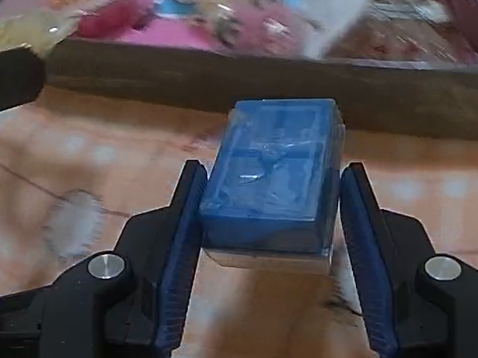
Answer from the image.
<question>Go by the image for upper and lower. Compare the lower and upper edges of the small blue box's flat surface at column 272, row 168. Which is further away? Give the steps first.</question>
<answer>Normal (right, down, forward): [-0.22, -0.64, -0.74]
Result: the upper edge</answer>
